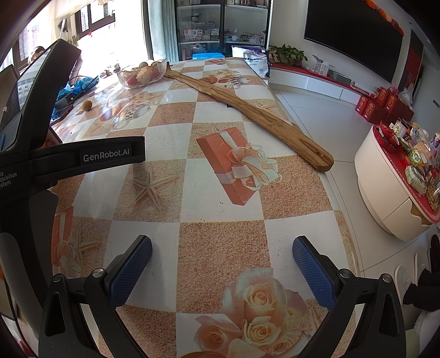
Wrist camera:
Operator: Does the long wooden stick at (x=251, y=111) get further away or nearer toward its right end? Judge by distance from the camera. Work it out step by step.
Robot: Ends: right (x=330, y=167); left (x=163, y=70)
Axis, left to right (right, down, forward): x=0.57, y=0.63, z=-0.53
Result: nearer
